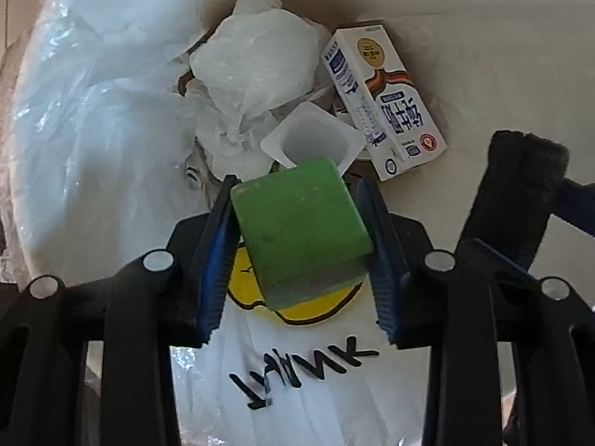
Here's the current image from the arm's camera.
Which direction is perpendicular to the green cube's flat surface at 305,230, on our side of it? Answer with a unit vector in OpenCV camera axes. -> x=0.00, y=-0.35, z=-0.94
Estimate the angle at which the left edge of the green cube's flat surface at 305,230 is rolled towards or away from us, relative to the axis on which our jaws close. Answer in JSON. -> {"direction": "none", "degrees": 0}
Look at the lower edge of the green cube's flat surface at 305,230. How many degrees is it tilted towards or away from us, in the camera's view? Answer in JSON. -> {"direction": "towards", "degrees": 20}
